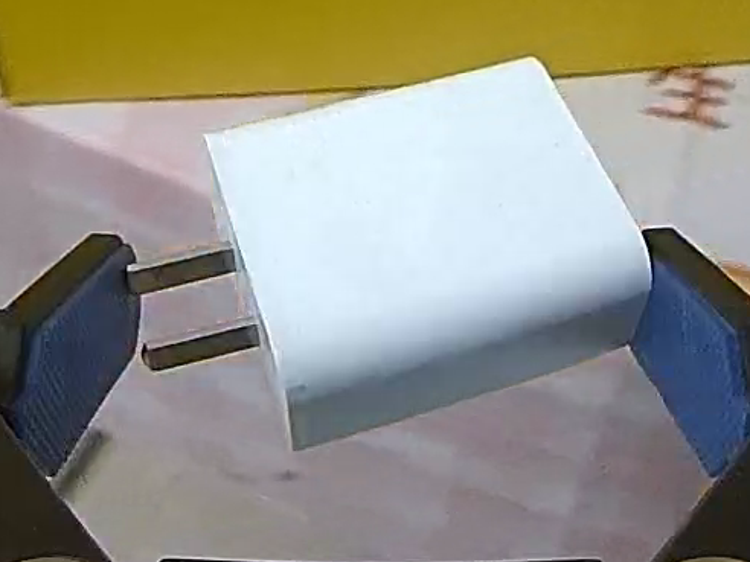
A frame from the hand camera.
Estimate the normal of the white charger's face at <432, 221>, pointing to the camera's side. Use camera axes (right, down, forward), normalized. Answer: x=0.03, y=-0.56, z=-0.83
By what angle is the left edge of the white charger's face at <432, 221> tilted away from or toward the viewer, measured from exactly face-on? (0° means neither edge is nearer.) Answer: toward the viewer by 5 deg
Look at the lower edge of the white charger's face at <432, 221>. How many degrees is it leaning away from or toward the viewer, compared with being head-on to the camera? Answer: toward the viewer by 37 deg
